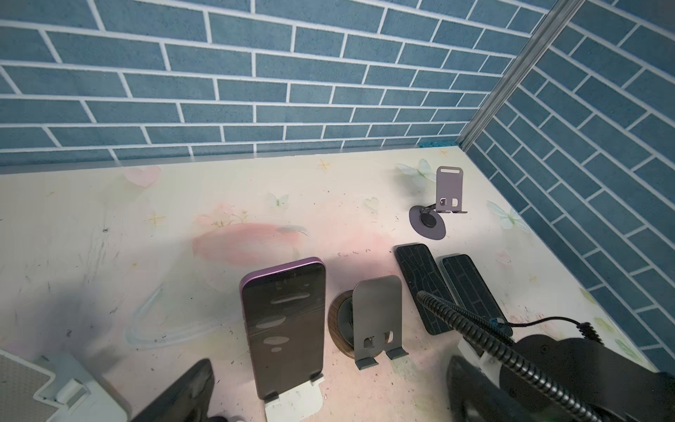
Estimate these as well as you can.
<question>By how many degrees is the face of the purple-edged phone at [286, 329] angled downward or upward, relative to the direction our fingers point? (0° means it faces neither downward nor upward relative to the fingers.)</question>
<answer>2° down</answer>
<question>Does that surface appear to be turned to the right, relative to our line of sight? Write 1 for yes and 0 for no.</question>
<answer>1</answer>
